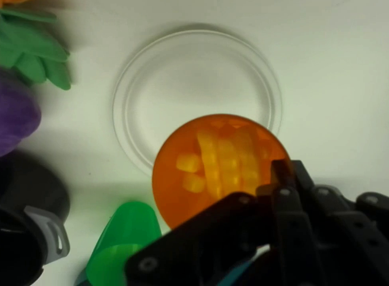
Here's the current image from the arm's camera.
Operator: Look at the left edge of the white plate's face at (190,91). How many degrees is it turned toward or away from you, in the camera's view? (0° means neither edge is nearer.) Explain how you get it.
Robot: Normal (right, down, forward): (0.08, 0.50, -0.86)
Result: 4 degrees toward me
